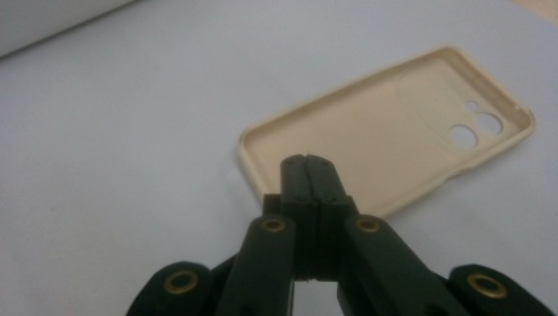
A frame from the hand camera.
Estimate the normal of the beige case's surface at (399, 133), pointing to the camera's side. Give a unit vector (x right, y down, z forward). x=-0.01, y=-0.45, z=-0.89
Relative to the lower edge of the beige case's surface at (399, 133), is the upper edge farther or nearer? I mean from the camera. Farther
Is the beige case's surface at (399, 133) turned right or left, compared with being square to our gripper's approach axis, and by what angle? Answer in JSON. {"direction": "left", "degrees": 1}
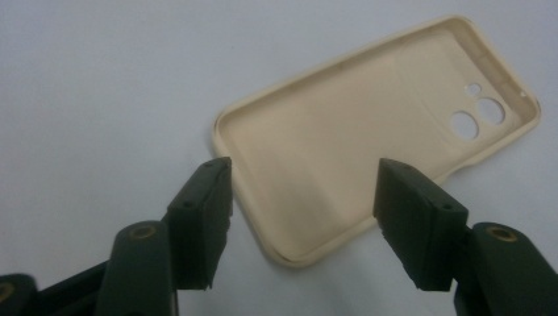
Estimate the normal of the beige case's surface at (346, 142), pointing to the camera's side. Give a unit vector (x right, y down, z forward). x=0.11, y=-0.29, z=-0.95
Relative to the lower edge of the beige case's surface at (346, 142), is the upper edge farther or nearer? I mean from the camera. Farther
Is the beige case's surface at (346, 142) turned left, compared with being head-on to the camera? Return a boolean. False
